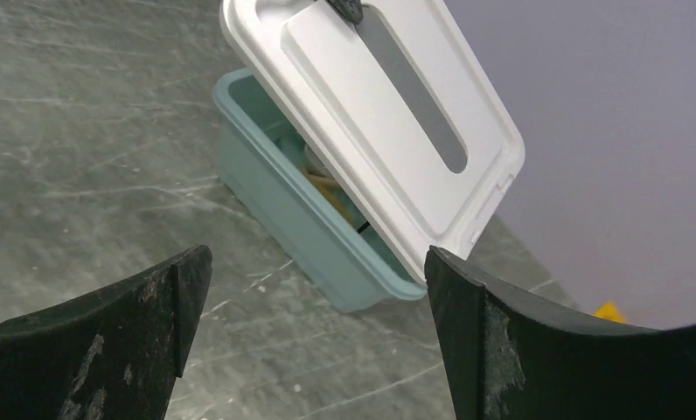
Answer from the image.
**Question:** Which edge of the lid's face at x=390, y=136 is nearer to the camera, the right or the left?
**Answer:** left

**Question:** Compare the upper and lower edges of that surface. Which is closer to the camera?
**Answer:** lower

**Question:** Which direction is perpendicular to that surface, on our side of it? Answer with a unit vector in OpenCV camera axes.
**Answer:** [0.59, -0.11, -0.80]

